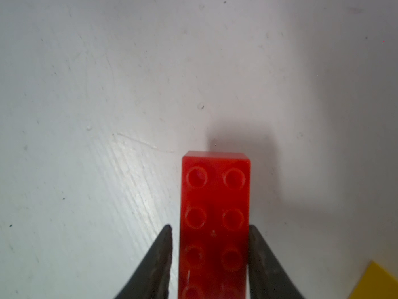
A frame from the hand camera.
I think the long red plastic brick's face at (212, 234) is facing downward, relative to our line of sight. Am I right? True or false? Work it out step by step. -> Normal (right, down, forward): x=-0.01, y=0.08, z=-1.00
Result: True.
